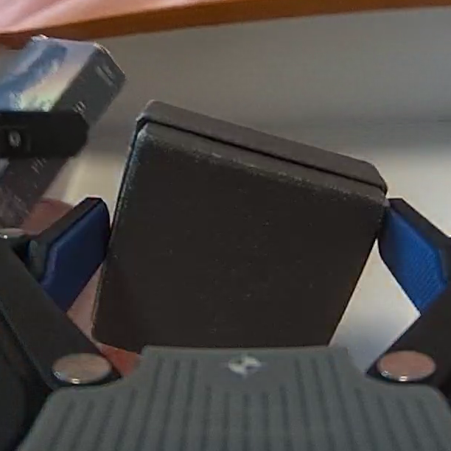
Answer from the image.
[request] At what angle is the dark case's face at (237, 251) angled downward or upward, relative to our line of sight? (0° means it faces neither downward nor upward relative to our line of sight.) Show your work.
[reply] Normal (right, down, forward): (0.01, 0.37, -0.93)
Result: 25° down
